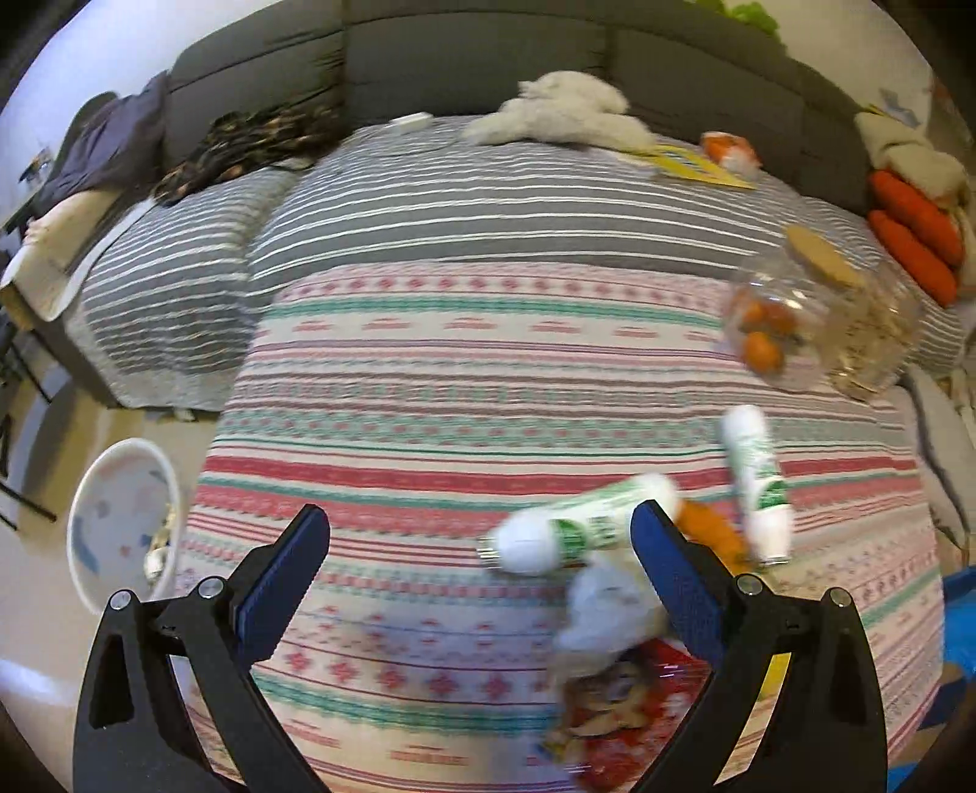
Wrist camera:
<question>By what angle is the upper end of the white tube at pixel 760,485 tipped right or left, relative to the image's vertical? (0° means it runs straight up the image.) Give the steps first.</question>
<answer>Ends: upper 736,406; lower 775,565
Result: 14 degrees left</answer>
